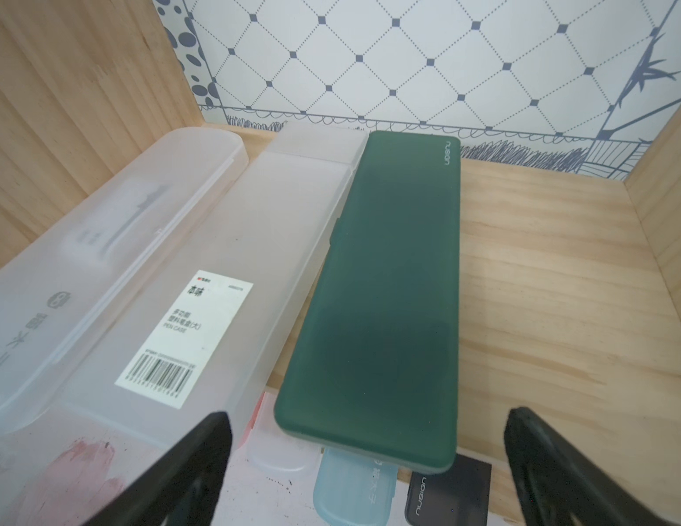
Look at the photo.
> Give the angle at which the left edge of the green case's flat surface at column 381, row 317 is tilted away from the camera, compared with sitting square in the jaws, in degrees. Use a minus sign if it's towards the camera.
1
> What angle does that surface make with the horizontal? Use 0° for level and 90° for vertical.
0°.
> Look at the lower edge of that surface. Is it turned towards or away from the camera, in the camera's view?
Towards.
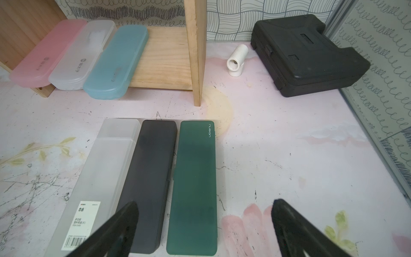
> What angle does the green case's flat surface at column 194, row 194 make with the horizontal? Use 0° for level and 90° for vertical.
1°.
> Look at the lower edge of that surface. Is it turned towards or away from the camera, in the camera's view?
Towards.
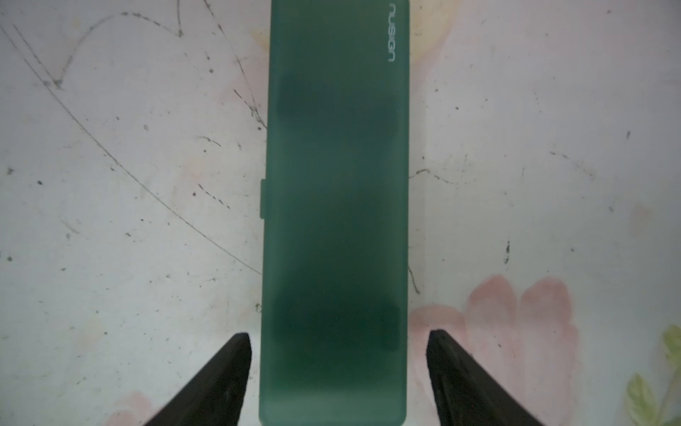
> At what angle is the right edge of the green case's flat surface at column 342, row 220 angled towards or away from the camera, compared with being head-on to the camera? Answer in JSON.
{"direction": "away", "degrees": 4}
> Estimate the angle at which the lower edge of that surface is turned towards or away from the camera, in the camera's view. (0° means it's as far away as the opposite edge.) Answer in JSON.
{"direction": "none", "degrees": 0}
